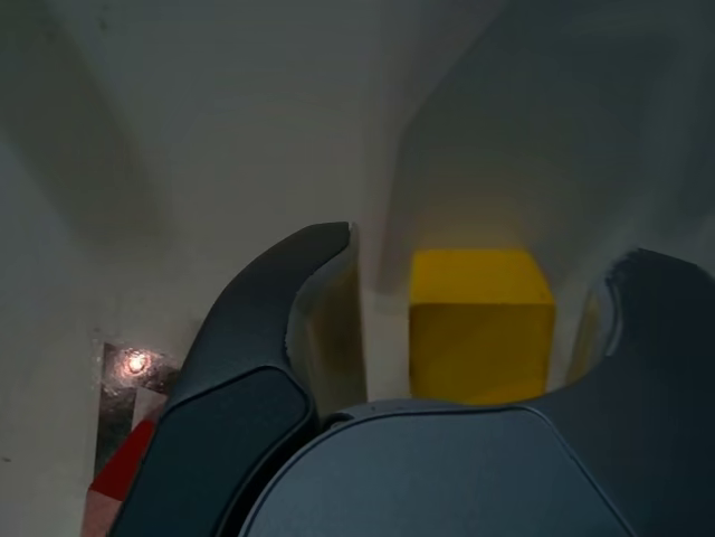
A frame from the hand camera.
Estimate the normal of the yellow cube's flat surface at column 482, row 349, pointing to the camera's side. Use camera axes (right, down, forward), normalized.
x=-0.12, y=0.34, z=-0.93
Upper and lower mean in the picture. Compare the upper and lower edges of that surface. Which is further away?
lower
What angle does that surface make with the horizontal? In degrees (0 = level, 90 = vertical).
5 deg
